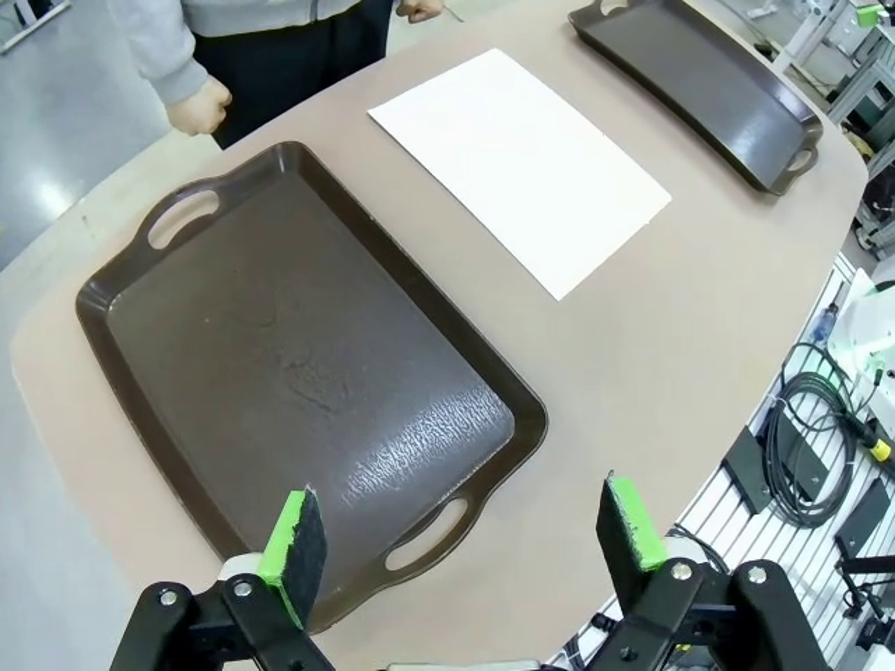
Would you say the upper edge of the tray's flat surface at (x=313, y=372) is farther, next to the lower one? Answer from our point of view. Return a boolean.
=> True
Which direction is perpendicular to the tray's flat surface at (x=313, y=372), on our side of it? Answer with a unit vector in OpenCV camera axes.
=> x=0.11, y=-0.32, z=-0.94
